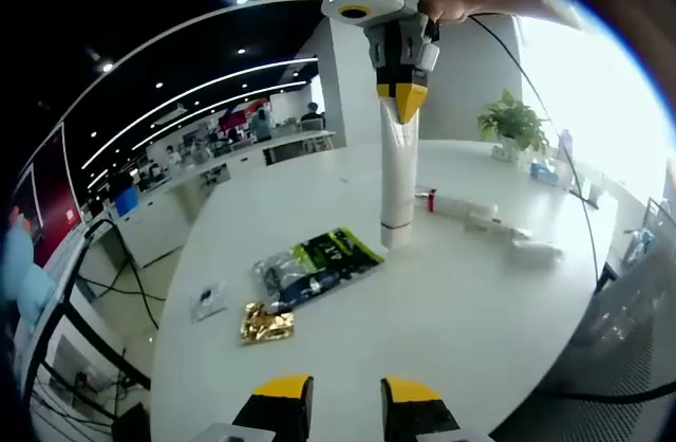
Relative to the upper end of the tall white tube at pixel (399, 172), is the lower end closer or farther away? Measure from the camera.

farther away

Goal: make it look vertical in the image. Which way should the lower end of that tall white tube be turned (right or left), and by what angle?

turn it 3 degrees right

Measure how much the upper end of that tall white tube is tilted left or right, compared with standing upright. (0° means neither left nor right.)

4 degrees right

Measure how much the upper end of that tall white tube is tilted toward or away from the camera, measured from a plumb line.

4 degrees away

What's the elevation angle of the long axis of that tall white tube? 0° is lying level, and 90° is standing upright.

84 degrees

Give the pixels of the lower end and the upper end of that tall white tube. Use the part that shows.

(394, 249) and (400, 98)

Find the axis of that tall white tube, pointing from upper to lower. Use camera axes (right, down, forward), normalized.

x=0.06, y=0.91, z=0.42

